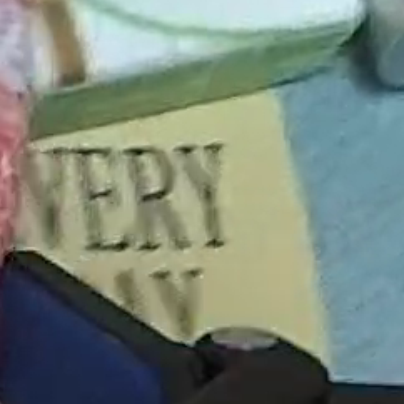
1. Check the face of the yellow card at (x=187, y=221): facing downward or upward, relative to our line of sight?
up
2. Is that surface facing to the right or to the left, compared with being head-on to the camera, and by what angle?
right by 26°
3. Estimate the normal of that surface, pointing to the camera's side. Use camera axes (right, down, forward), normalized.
x=0.42, y=-0.36, z=-0.83
